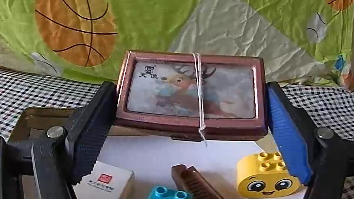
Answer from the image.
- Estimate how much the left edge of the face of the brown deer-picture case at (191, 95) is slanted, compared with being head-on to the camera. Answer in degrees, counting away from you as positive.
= 1
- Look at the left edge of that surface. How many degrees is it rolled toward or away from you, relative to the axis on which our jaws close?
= 1 degree away from me
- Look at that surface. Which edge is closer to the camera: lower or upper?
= the lower edge
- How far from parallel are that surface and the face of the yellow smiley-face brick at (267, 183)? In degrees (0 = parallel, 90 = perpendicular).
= 47 degrees
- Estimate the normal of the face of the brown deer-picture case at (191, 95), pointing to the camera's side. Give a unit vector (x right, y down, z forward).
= (-0.06, -0.36, -0.93)
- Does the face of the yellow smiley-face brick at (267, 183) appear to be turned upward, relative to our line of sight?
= no
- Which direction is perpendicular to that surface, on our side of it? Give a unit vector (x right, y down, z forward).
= (-0.20, 0.42, -0.89)
